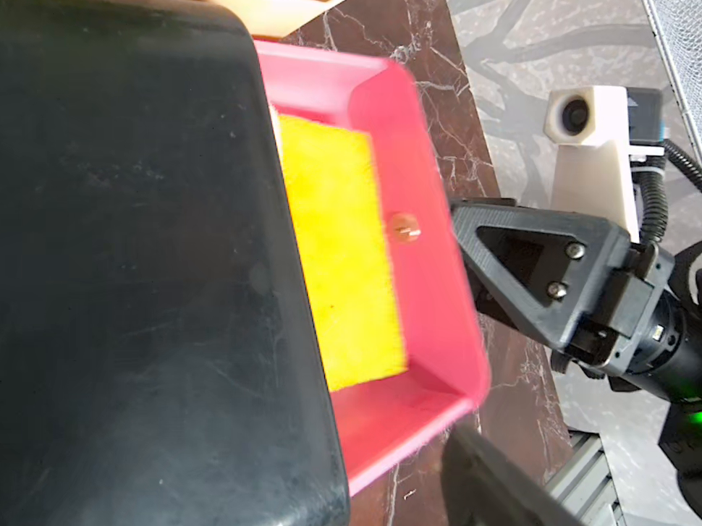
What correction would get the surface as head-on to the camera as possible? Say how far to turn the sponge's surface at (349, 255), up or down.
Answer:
turn it down by 8°
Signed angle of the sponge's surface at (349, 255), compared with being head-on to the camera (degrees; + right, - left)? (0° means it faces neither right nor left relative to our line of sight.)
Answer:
49
